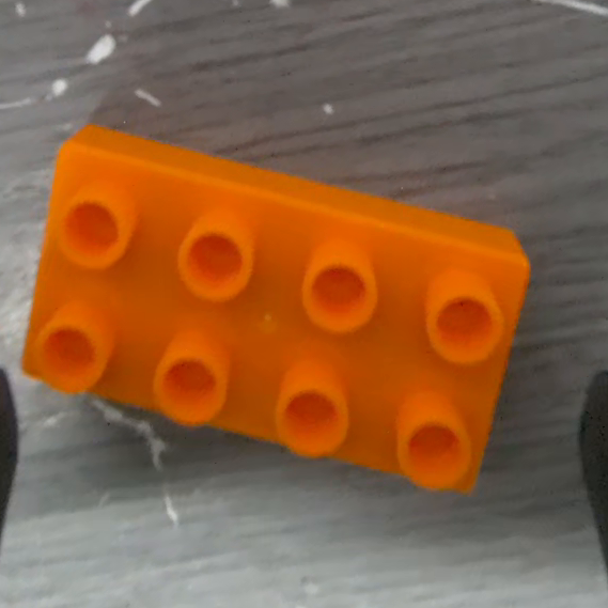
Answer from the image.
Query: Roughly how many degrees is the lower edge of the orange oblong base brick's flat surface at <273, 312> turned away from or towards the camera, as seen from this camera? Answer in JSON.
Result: {"direction": "away", "degrees": 25}
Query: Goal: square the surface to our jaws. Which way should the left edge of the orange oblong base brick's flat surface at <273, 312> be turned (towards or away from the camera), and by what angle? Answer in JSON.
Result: {"turn": "towards", "degrees": 1}
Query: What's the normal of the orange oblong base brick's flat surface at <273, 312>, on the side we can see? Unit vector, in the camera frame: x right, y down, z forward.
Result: [-0.04, 0.41, -0.91]
